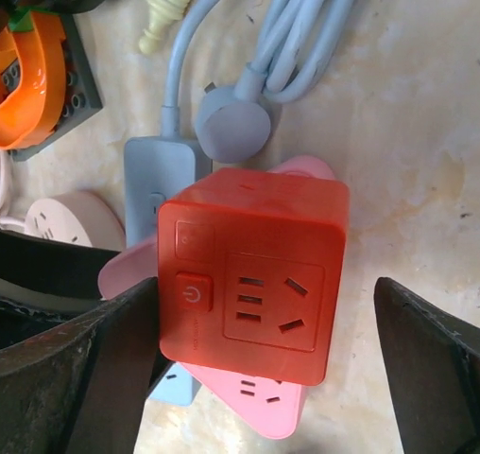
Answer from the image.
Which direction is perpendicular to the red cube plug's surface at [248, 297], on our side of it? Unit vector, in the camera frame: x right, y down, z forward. x=-0.30, y=0.27, z=-0.92
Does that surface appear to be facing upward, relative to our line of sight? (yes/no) No
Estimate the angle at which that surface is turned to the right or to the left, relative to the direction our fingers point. Left by 15°
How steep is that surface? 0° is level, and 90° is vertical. 20°
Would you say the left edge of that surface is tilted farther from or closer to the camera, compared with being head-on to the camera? Farther
